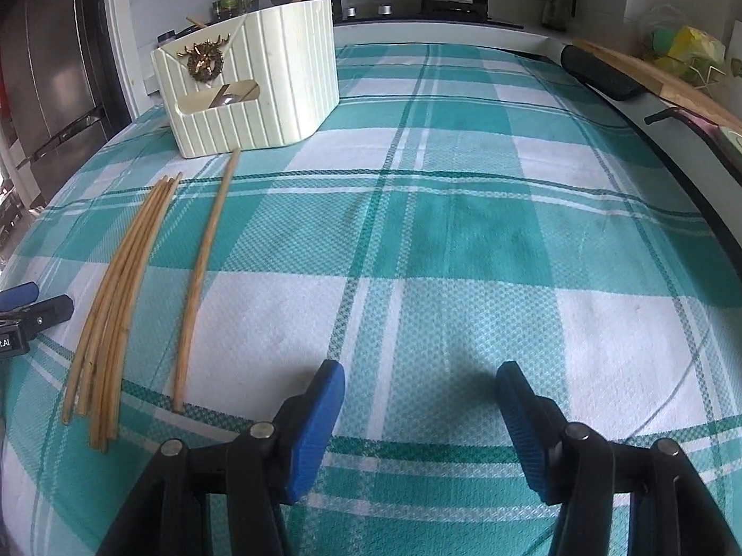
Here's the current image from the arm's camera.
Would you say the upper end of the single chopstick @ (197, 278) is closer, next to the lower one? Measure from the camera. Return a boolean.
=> False
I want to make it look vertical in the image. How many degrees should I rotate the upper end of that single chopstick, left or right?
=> Turn it left by 13 degrees
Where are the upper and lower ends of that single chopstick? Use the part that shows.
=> (239, 148) and (179, 413)
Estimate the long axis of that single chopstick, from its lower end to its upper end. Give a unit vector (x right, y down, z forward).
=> (-0.16, -0.75, 0.65)
